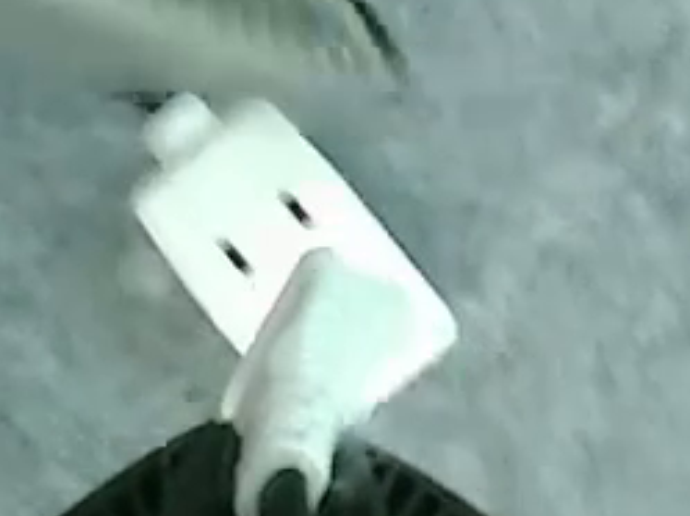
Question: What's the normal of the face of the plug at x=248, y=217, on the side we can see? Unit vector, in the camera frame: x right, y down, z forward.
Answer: [0.09, -0.06, -0.99]

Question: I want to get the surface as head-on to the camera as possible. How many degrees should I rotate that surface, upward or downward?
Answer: turn it 5° downward

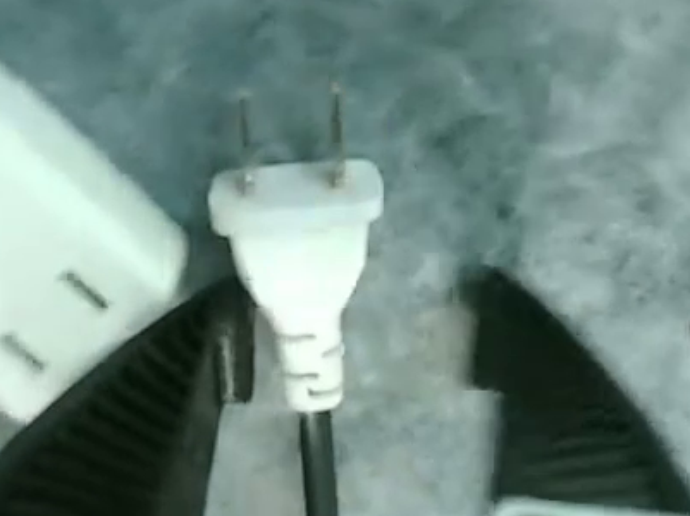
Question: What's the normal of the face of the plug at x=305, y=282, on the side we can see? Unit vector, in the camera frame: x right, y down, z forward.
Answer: [0.10, 0.51, -0.85]

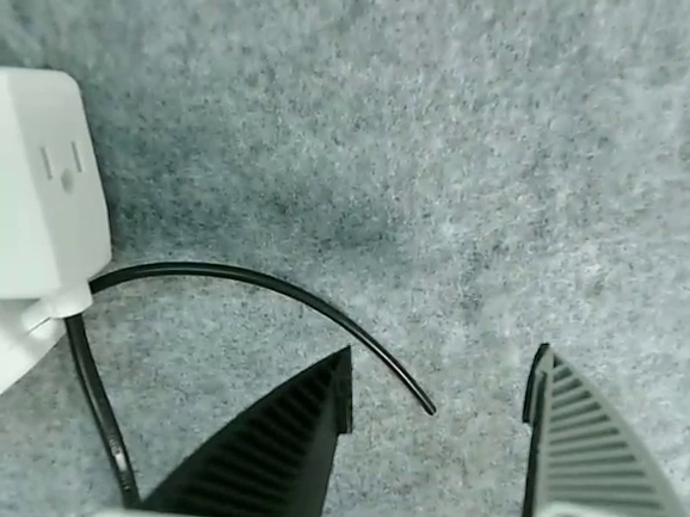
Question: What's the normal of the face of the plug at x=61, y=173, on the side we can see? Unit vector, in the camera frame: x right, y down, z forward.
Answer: [0.99, -0.03, -0.12]

